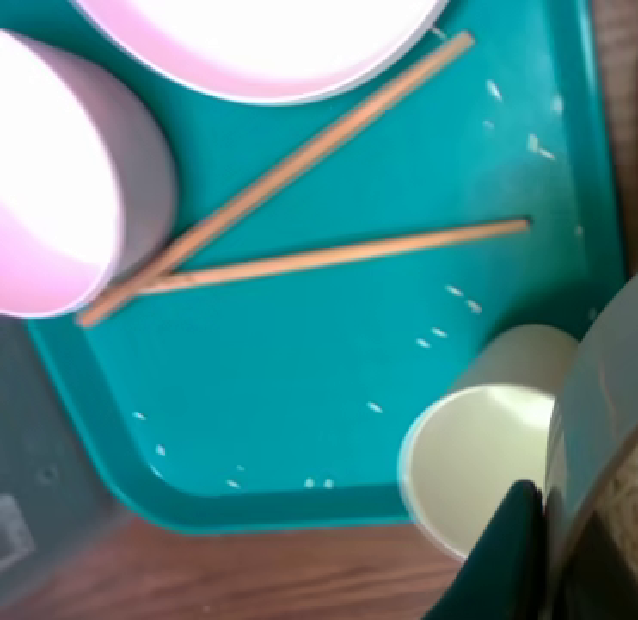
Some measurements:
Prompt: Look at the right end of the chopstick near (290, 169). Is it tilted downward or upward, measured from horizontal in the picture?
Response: Up

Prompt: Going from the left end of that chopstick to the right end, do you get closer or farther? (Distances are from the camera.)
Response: Closer

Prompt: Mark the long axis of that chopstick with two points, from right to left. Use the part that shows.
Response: (471, 36) and (80, 324)

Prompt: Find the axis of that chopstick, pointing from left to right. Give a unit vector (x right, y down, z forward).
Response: [0.69, -0.47, -0.56]

